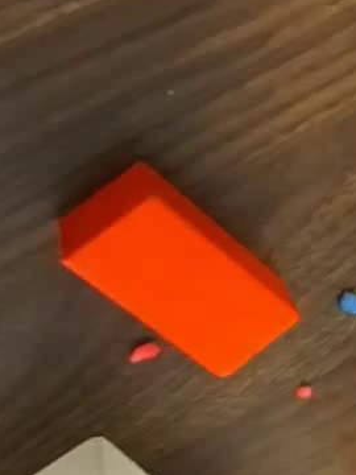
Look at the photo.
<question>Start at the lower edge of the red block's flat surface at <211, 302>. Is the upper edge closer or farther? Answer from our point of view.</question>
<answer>closer</answer>
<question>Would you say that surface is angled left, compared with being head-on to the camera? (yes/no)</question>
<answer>no</answer>
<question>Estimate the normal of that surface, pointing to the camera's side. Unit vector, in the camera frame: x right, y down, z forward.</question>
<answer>x=0.27, y=0.45, z=-0.85</answer>
